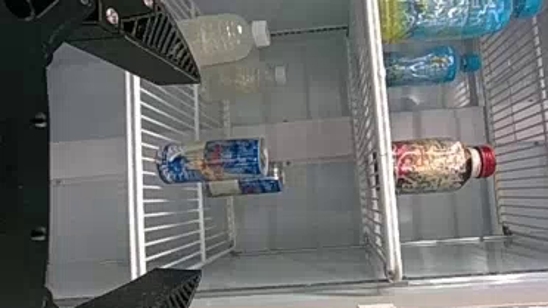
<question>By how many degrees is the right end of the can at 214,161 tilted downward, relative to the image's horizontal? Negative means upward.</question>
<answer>-3</answer>
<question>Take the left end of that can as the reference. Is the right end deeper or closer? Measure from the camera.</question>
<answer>Closer</answer>
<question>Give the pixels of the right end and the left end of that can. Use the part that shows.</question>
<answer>267,159 and 156,164</answer>
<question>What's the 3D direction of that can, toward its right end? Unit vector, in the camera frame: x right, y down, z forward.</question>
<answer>[0.99, -0.05, -0.10]</answer>
